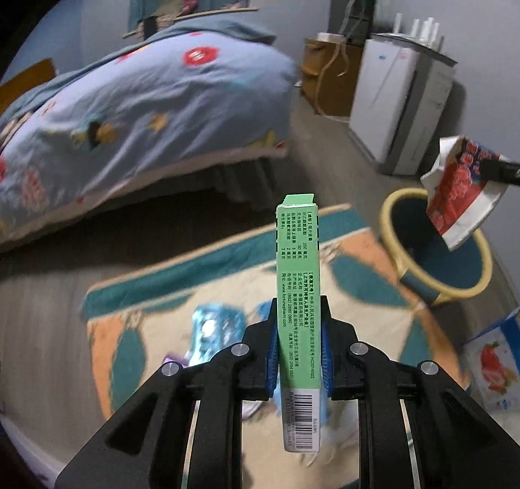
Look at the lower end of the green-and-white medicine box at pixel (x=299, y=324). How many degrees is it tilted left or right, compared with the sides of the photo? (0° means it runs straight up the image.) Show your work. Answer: Ends: lower (x=301, y=452); upper (x=297, y=194)
Result: Right by 1°.
